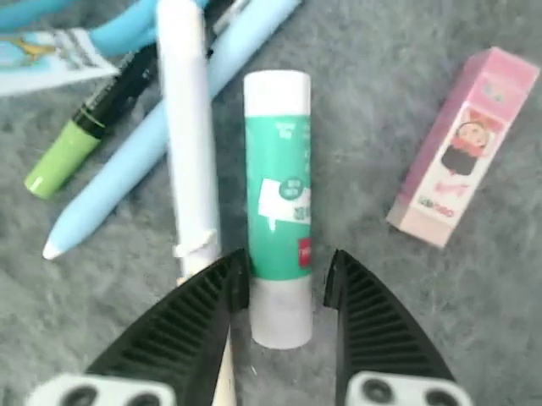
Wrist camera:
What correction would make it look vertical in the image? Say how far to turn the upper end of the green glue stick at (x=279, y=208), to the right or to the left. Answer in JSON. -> {"turn": "right", "degrees": 2}
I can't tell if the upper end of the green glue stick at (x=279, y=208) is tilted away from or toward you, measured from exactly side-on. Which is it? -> toward
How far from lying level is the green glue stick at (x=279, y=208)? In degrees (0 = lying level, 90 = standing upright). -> 3 deg
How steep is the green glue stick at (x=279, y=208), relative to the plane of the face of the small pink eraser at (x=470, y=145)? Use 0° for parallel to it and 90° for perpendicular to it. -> 4 deg
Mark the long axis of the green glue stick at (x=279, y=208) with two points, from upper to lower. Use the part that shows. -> (x=275, y=70) and (x=284, y=348)
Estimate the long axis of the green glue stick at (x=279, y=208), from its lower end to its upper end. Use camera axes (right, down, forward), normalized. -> (-0.04, -0.98, -0.17)
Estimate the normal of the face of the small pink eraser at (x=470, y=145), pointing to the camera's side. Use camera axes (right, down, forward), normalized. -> (-0.05, 0.11, -0.99)
